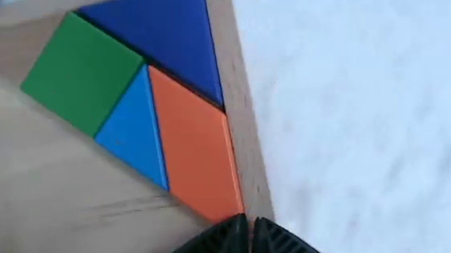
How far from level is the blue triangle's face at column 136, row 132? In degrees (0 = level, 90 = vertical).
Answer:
4 degrees
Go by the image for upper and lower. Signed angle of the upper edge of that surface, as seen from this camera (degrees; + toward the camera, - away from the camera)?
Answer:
-4
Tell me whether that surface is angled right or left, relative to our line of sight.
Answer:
Left
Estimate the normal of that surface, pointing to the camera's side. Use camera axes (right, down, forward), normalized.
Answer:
x=-0.22, y=-0.08, z=-0.97
